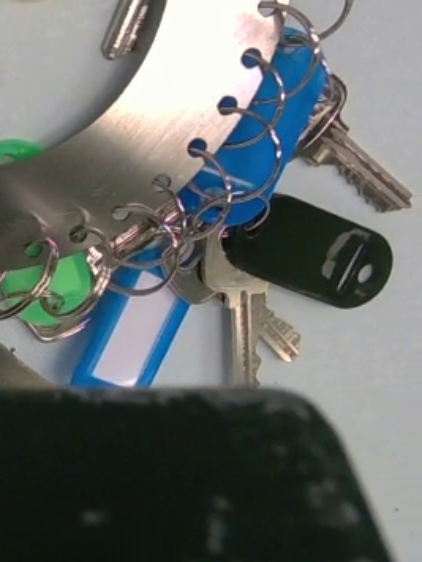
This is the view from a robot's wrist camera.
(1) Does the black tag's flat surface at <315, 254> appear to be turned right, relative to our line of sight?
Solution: yes
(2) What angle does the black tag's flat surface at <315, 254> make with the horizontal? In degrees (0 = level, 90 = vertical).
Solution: 3 degrees
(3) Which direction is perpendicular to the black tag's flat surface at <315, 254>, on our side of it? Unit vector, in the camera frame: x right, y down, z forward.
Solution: [0.42, 0.34, -0.84]
